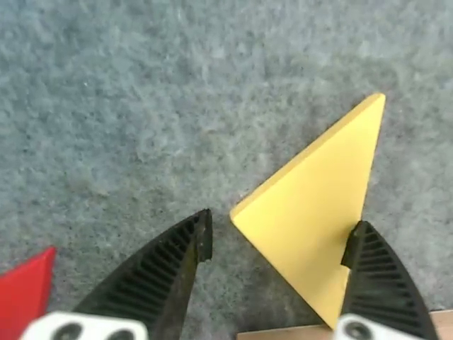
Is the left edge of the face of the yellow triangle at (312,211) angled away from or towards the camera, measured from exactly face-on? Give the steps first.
Normal (right, down, forward): [0.17, 0.22, -0.96]
Result: Towards.

